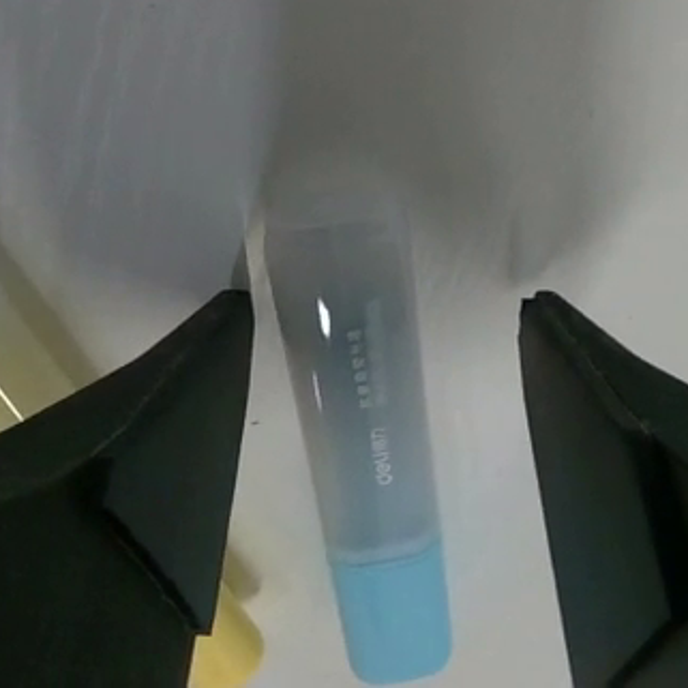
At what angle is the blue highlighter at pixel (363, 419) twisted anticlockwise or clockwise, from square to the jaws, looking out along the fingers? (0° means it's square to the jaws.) anticlockwise by 7 degrees
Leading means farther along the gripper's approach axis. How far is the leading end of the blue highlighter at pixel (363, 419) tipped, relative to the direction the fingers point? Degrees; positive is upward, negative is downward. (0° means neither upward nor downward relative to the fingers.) 63
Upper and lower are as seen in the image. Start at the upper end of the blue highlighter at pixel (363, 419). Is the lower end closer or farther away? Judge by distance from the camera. farther away
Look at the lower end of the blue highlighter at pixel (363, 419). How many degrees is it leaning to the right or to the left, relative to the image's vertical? right by 9 degrees
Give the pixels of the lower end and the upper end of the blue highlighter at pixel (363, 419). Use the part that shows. (406, 680) and (326, 190)
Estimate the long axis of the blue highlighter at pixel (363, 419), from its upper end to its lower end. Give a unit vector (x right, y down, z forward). (0.14, 0.84, 0.53)
